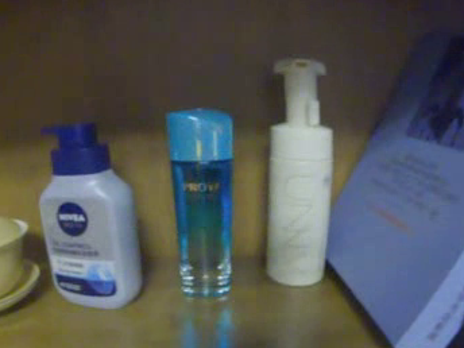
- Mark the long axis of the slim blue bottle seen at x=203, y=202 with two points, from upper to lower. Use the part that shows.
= x=196, y=109 and x=208, y=296
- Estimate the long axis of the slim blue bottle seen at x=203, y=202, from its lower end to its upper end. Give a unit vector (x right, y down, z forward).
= x=-0.03, y=-0.99, z=-0.17
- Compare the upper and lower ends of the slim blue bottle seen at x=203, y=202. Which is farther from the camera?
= lower
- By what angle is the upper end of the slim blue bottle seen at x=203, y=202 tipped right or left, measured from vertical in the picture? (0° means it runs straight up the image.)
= left by 4°
